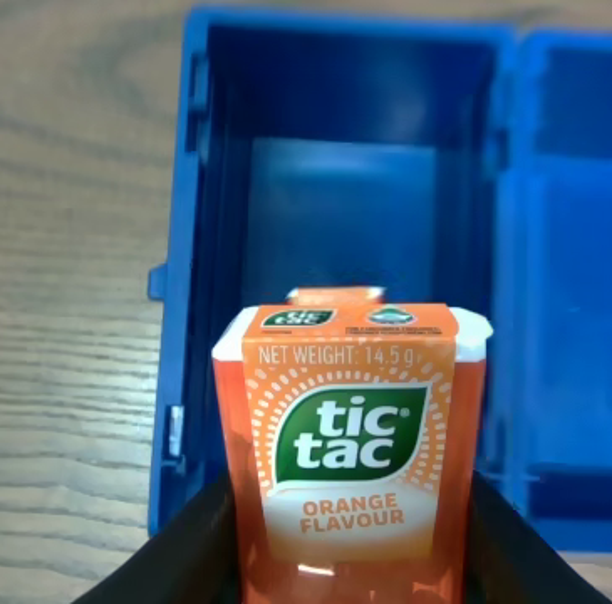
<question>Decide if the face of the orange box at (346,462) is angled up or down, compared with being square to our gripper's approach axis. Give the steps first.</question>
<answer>Normal (right, down, forward): (-0.07, 0.25, -0.97)
Fingers: (0.12, -0.45, 0.89)
Result: up</answer>
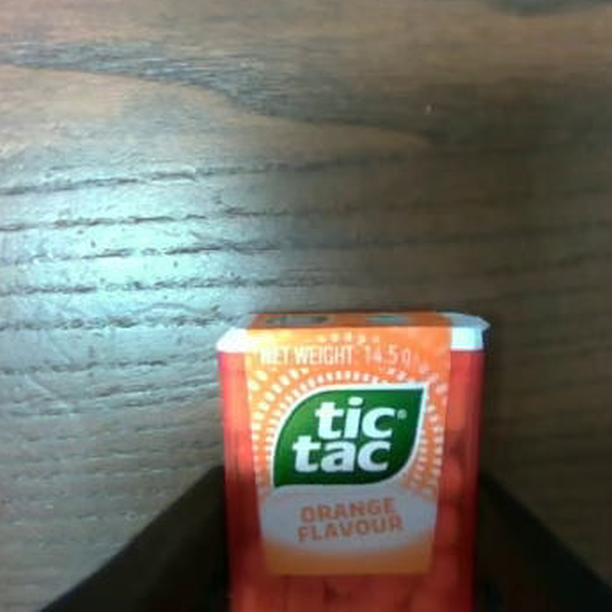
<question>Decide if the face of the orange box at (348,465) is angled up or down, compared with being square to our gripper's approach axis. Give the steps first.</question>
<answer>Normal (right, down, forward): (-0.04, 0.11, -0.99)
Fingers: (0.12, -0.47, 0.88)
Result: up</answer>
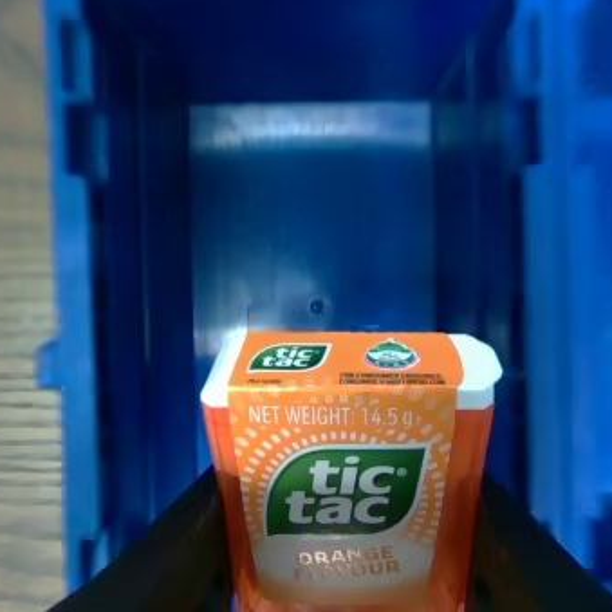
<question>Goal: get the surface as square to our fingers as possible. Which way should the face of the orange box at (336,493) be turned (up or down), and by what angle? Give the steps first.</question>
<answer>Normal (right, down, forward): (-0.07, 0.38, -0.92)
Fingers: (0.11, -0.48, 0.87)
Result: turn it down by 6°</answer>
